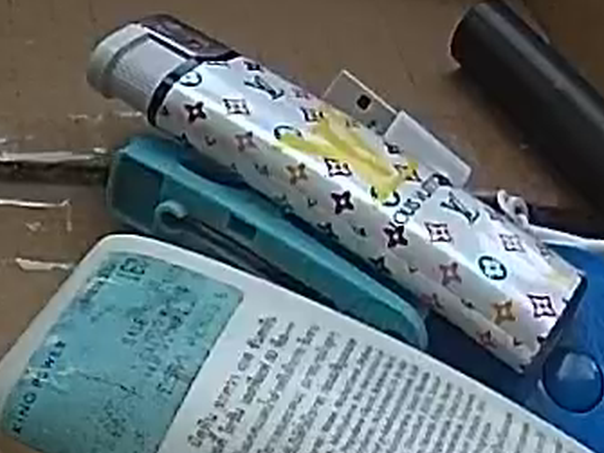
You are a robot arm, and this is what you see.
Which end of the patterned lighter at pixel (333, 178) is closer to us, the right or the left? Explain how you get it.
Ends: right (556, 330); left (97, 43)
Axis, left to right (right, down, forward): x=0.85, y=0.51, z=-0.17
Result: The right end.
